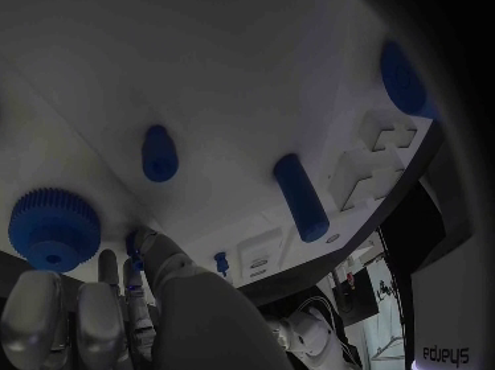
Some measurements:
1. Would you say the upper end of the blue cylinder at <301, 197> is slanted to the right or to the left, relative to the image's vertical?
Left.
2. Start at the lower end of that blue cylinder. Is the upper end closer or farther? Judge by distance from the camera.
Farther.
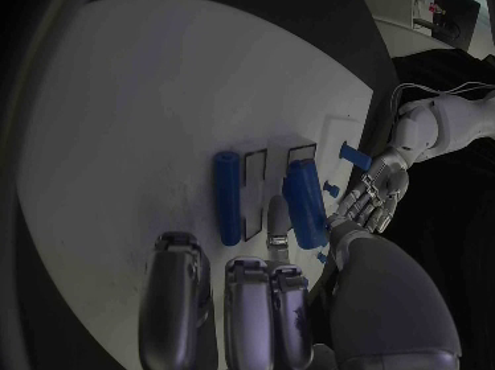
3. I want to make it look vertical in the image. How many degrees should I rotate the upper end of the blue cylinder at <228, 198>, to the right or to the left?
Turn it right by 4°.
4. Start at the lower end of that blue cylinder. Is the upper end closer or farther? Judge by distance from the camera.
Closer.
